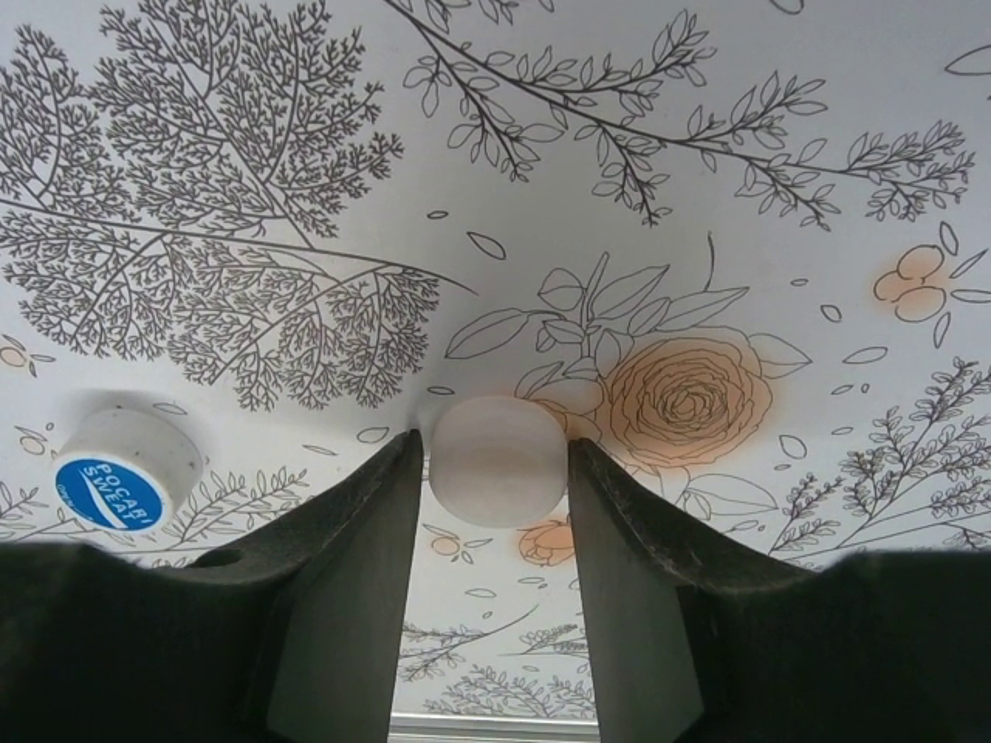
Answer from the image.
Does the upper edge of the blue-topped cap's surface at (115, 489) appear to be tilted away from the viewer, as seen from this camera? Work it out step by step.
Normal (right, down, forward): x=-0.02, y=0.56, z=-0.83
Result: No

